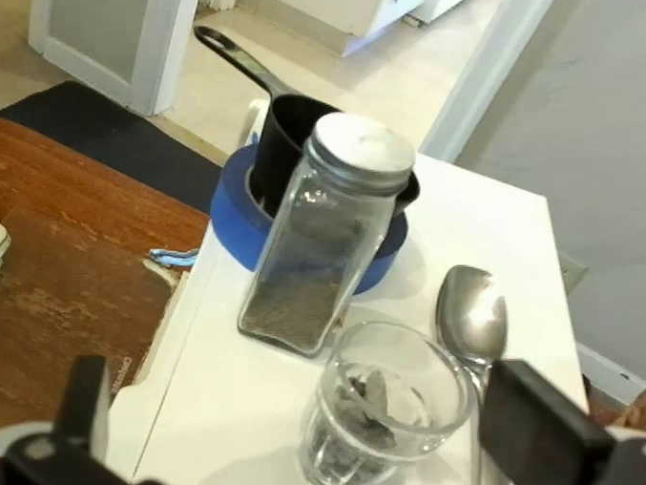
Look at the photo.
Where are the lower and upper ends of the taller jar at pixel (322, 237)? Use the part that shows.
(272, 346) and (376, 120)
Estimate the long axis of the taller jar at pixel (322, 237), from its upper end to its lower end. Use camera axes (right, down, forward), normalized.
(-0.34, 0.77, 0.53)
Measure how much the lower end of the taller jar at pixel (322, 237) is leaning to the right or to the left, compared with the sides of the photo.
25° left
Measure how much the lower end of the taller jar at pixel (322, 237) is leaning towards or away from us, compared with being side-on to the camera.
33° away
